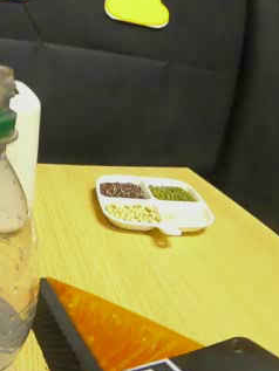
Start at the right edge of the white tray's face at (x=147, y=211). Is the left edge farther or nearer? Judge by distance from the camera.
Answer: nearer
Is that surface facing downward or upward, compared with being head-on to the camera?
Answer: upward
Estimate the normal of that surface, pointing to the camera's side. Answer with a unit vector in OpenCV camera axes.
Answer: (0.21, -0.88, -0.44)
